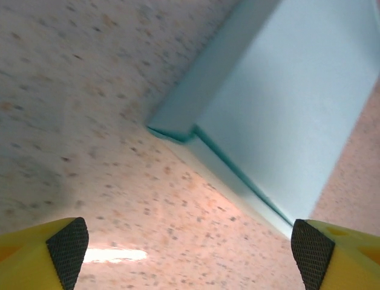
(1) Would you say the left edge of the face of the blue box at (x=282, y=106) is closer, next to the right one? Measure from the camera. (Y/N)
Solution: Y
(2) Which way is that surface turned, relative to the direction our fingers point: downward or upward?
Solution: Upward
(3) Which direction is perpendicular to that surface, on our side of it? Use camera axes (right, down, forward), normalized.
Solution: x=0.54, y=0.14, z=-0.83
